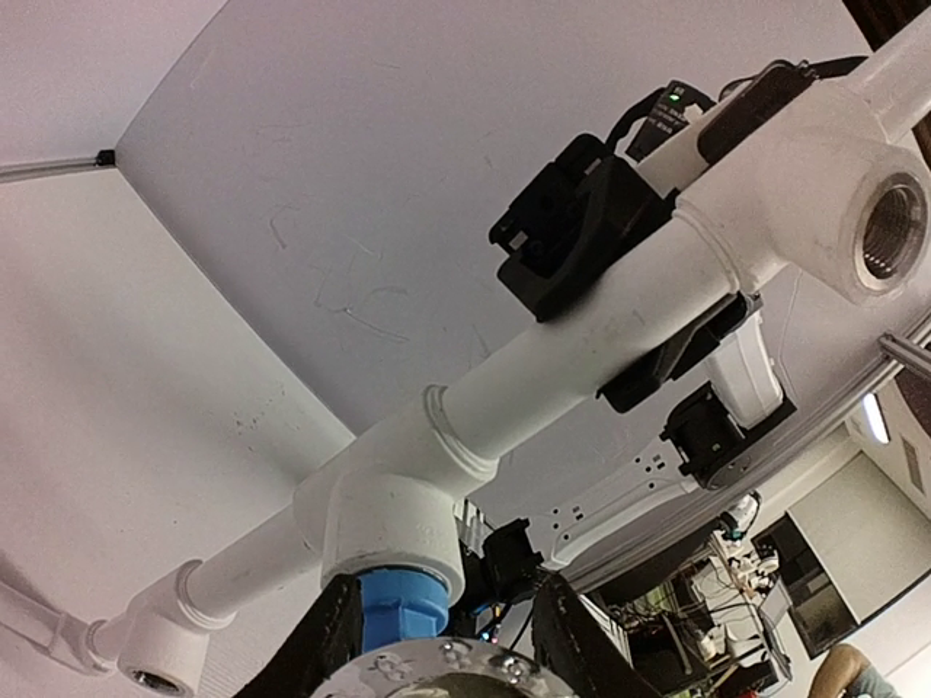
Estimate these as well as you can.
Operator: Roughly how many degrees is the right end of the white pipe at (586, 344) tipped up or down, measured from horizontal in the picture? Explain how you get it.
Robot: Ends: right (710, 246); left (458, 438)
Result: 37 degrees up.
